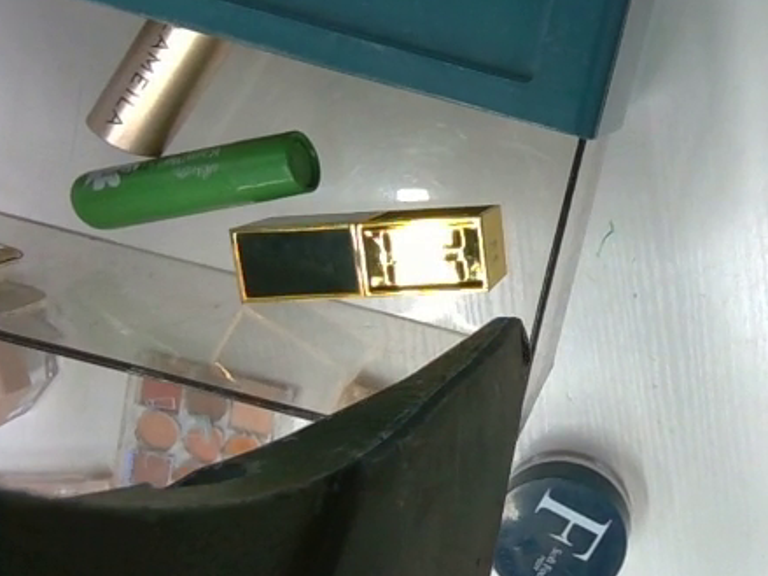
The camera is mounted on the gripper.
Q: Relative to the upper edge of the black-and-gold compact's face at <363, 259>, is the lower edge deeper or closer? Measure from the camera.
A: Deeper.
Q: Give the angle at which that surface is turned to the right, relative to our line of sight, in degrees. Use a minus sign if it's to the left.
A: -23
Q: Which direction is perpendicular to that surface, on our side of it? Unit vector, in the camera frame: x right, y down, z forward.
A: (-0.36, 0.17, -0.92)
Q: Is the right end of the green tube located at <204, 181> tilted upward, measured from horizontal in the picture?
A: Yes.
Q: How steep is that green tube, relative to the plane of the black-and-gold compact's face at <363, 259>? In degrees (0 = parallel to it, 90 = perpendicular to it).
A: 2 degrees.
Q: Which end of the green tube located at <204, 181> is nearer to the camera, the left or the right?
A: The right end.
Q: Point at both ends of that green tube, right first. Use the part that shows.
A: <317, 159> and <73, 207>
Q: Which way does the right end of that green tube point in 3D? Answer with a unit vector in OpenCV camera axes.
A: (0.89, -0.17, -0.42)
